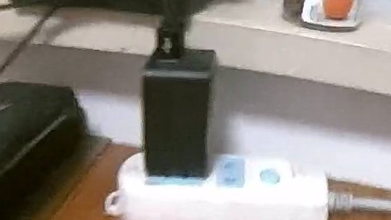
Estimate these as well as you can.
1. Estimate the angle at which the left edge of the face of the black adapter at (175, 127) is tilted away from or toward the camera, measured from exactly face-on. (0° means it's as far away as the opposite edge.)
7 degrees away from the camera
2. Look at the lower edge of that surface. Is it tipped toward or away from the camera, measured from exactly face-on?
away from the camera
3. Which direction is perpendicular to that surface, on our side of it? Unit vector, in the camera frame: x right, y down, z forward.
[-0.07, 0.43, -0.90]
